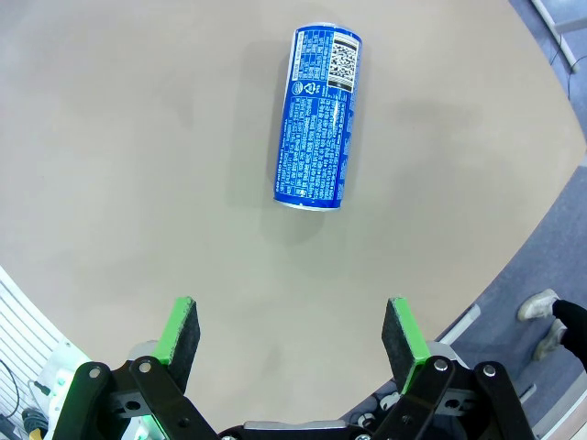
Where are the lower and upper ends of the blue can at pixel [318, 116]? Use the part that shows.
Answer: [307, 209] and [329, 23]
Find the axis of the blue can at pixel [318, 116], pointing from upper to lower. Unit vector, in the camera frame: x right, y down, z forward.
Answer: x=-0.12, y=0.97, z=0.19
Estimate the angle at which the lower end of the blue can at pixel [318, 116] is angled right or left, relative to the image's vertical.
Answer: left by 7°
